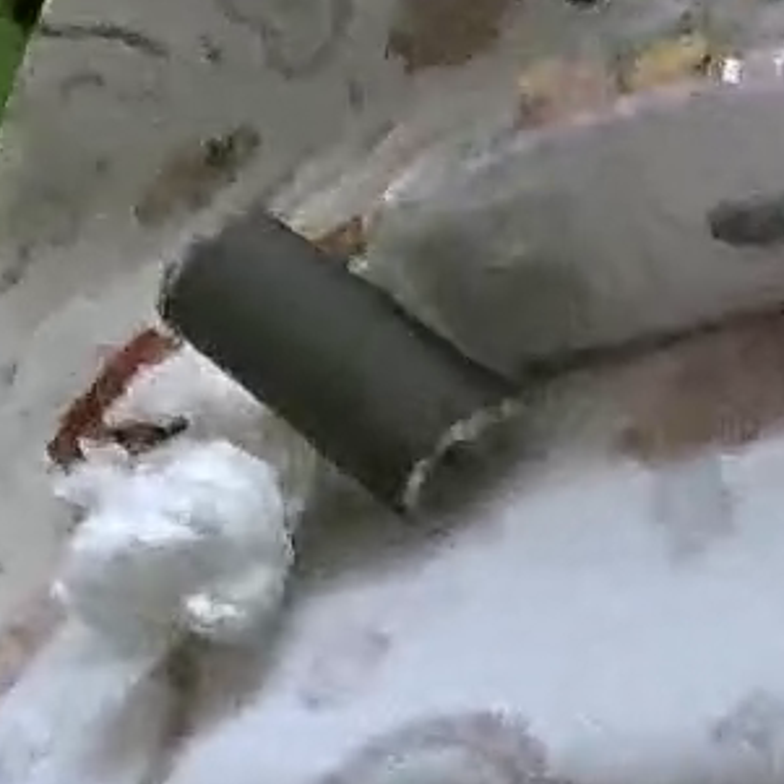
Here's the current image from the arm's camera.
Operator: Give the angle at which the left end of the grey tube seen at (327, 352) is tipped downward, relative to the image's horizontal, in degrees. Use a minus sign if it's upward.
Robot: -39
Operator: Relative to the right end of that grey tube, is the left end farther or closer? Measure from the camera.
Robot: farther
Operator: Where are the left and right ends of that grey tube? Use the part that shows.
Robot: (195, 246) and (458, 462)
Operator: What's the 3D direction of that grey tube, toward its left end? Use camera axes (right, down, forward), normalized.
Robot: [-0.61, -0.55, 0.57]
